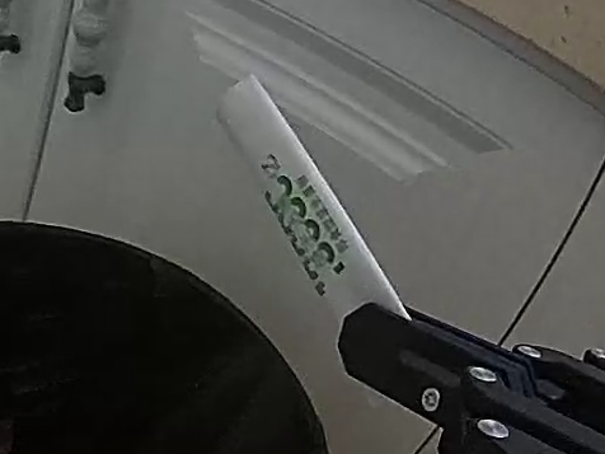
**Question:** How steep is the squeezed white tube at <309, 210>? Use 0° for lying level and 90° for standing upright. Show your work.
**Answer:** Ends: upper <228, 90>; lower <382, 334>
Axis, lower to upper (right, down, forward): [-0.55, -0.80, 0.25]
Up: [0.38, -0.77, -0.51]
Result: 17°

